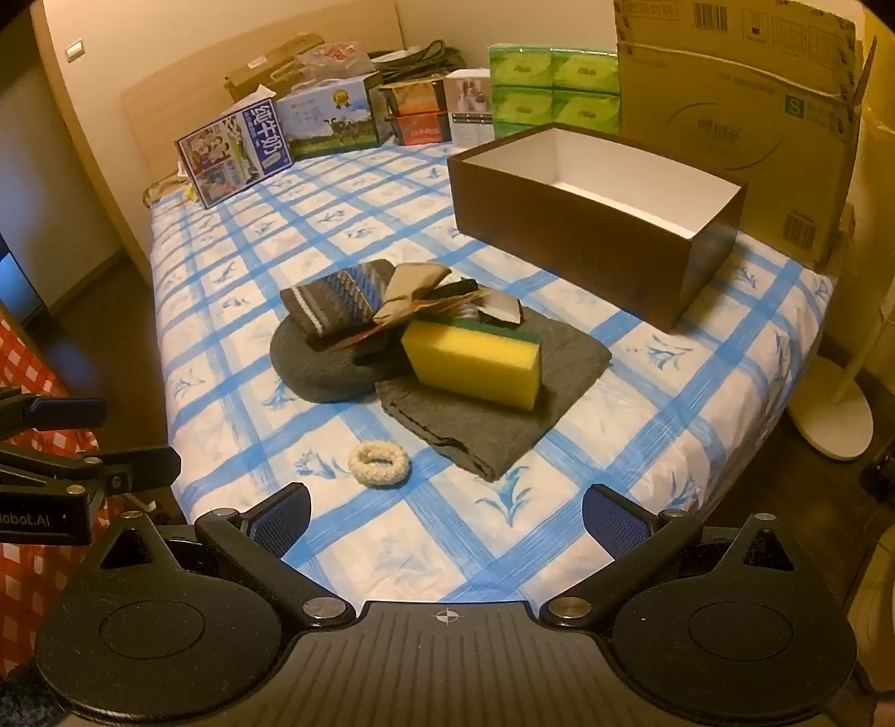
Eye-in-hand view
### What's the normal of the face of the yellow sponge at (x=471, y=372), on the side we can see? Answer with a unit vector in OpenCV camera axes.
x=-0.39, y=0.74, z=-0.55

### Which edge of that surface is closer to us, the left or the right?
the right edge

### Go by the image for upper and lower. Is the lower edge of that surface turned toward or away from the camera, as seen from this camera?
away from the camera

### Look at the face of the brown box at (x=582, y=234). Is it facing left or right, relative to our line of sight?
left

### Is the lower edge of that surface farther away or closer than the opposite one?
farther away

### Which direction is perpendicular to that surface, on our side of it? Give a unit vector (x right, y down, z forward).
x=-0.74, y=0.56, z=-0.38

